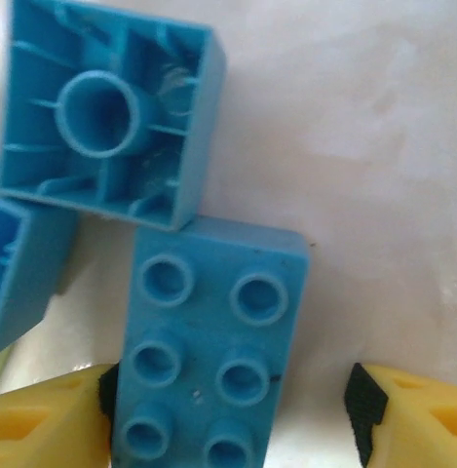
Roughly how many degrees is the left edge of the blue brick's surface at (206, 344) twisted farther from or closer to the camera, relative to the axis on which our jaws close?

Farther from the camera by 4 deg

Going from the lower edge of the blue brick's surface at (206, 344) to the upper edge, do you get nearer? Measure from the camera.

Yes

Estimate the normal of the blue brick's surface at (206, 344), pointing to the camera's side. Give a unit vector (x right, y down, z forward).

(-0.08, 0.20, -0.98)

